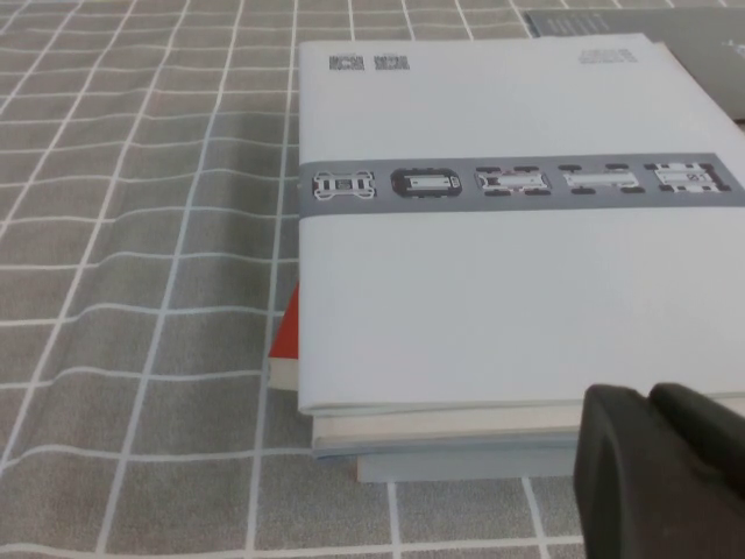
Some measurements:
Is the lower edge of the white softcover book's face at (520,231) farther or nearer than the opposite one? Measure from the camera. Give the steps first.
Normal (right, down, forward): (0.02, -0.76, -0.65)
Result: nearer
